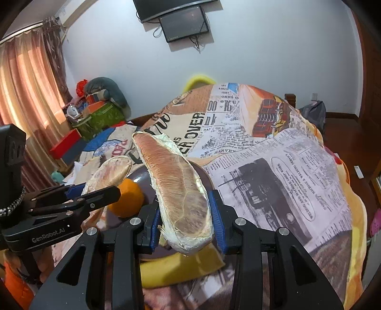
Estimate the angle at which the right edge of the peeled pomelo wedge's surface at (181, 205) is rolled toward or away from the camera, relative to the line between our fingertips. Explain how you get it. Normal (right, down, forward): [0.28, -0.62, -0.73]
Line between the fingertips: [1.00, 0.00, 0.03]
Result: 15° away from the camera
